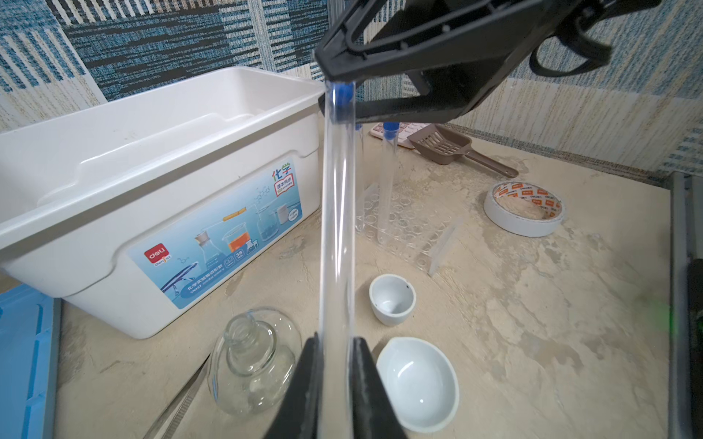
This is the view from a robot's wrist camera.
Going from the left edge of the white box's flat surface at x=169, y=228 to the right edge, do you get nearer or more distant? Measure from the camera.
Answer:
more distant
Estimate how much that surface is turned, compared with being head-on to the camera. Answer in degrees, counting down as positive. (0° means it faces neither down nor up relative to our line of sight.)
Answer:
34
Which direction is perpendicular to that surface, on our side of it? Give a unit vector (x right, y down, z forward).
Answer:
[0.76, 0.50, -0.42]
